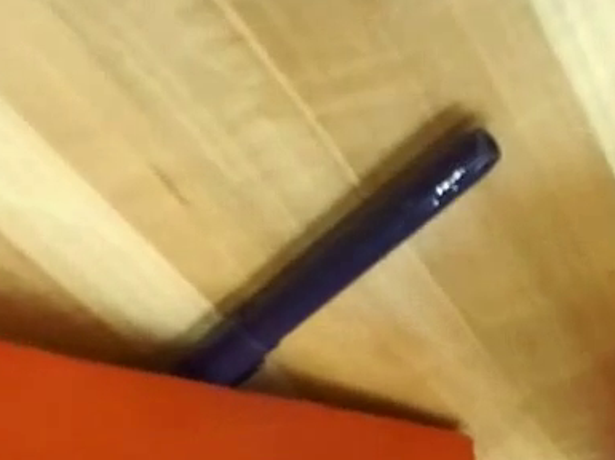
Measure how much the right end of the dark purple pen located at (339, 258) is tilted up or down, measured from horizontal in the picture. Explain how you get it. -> Ends: right (490, 134); left (184, 385)
Result: Up by 39 degrees
